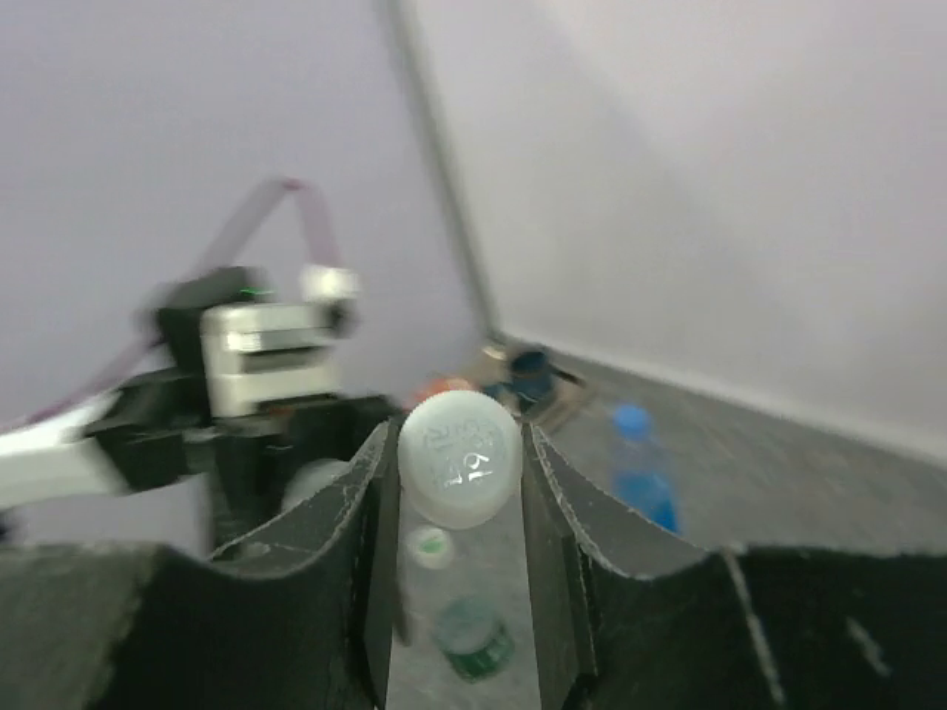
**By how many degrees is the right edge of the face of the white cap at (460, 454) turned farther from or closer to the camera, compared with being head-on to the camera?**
farther by 3 degrees

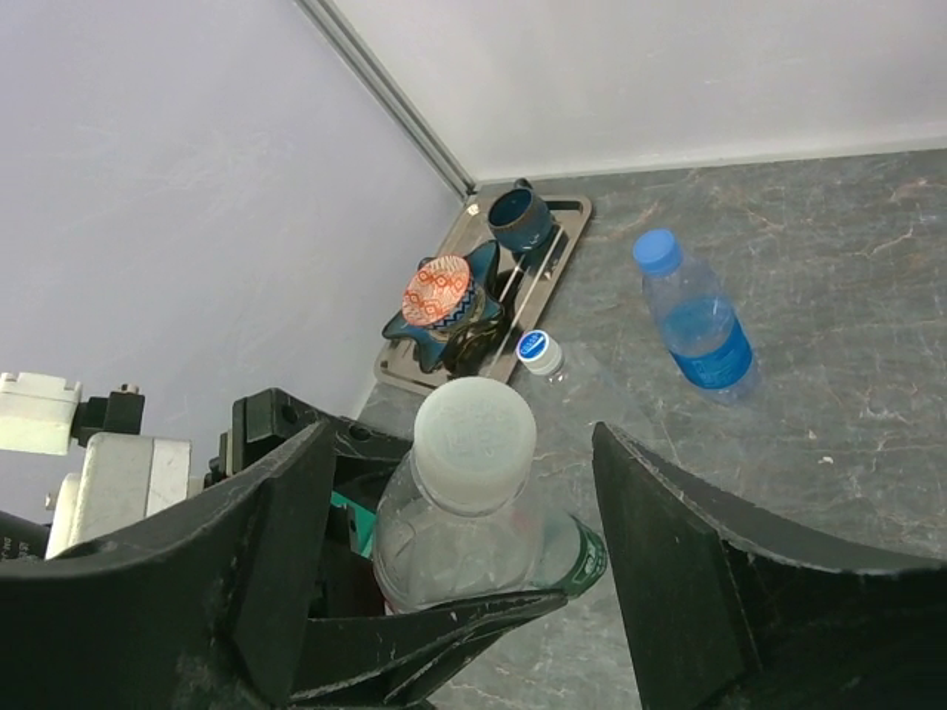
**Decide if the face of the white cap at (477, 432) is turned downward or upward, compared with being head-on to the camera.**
up

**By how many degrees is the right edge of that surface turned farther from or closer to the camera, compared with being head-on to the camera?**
farther by 1 degree

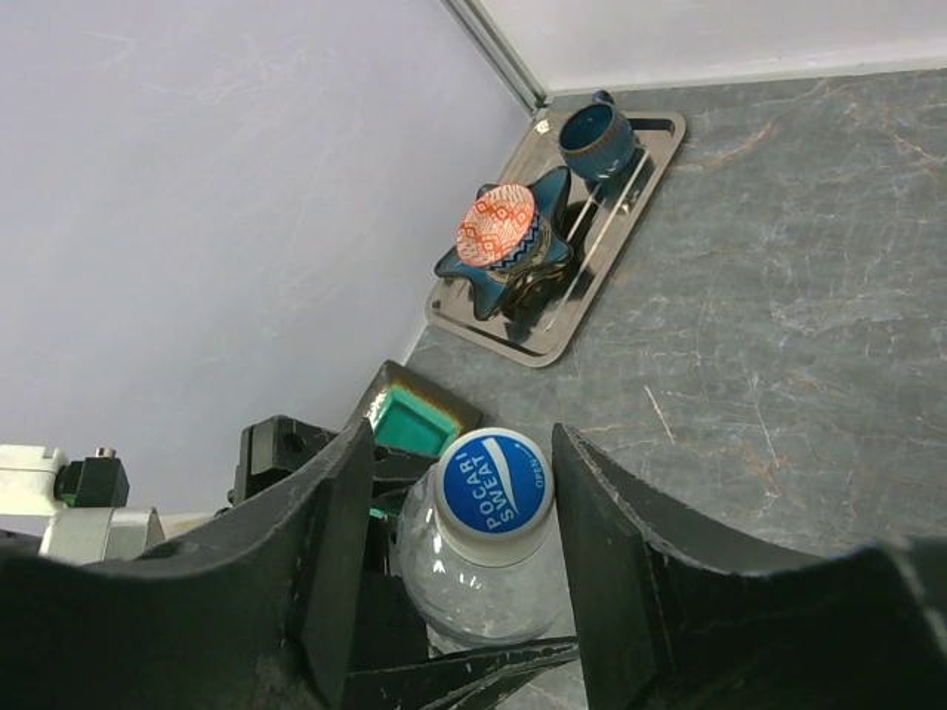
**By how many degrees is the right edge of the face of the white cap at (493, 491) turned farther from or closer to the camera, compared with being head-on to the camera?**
closer by 1 degree

